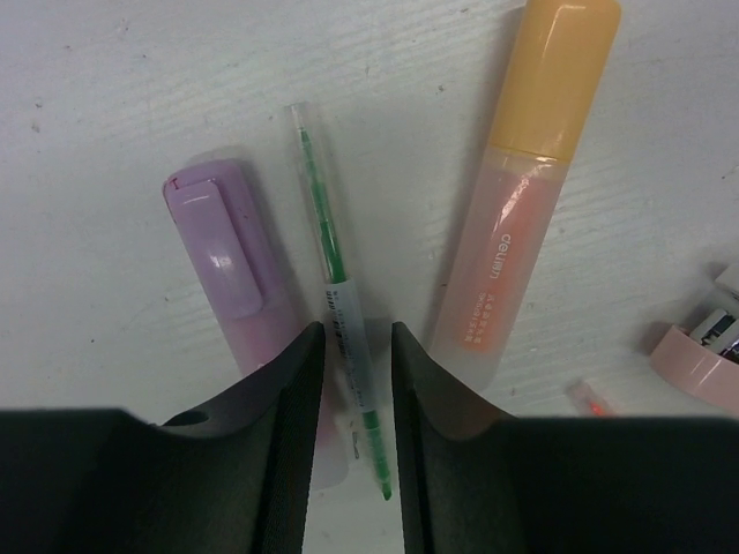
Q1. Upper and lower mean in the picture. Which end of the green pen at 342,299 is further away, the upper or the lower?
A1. Lower

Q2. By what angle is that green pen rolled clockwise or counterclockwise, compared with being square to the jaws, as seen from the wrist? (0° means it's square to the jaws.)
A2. 14° counterclockwise

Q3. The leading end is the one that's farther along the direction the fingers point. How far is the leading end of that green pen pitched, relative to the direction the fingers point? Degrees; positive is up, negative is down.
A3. 58

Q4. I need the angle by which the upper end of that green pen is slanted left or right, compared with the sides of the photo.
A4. 13° left

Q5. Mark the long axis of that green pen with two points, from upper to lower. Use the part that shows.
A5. 296,104 and 389,498

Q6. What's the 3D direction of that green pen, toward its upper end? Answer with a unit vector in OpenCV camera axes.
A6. [-0.20, -0.94, -0.26]

